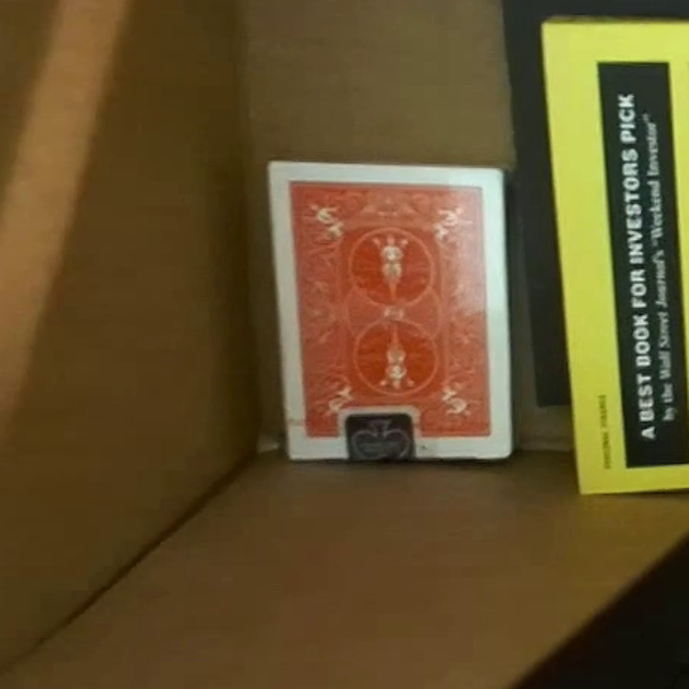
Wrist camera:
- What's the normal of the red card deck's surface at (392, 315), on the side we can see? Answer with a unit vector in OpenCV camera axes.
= (-0.29, 0.21, -0.93)
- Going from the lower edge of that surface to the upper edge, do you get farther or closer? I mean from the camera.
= Closer.
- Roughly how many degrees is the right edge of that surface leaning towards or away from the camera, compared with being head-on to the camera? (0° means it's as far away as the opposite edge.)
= Towards by 15 degrees.
